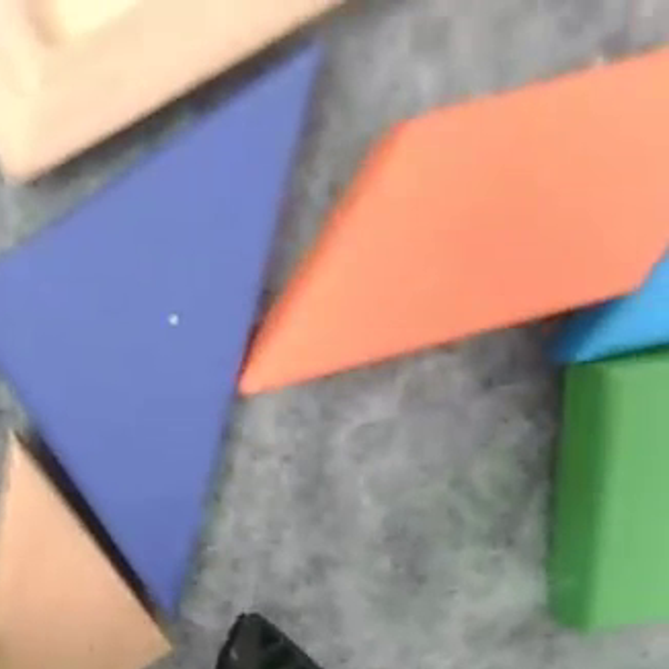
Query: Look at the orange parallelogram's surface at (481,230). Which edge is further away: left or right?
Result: Right
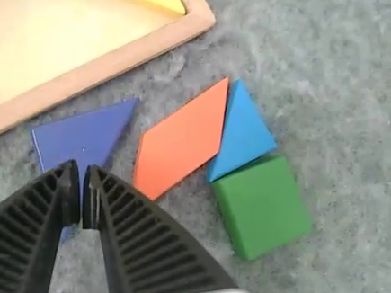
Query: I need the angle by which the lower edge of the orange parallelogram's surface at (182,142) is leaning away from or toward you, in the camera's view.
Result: 5 degrees toward
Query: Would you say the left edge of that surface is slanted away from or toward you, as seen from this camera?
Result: Toward
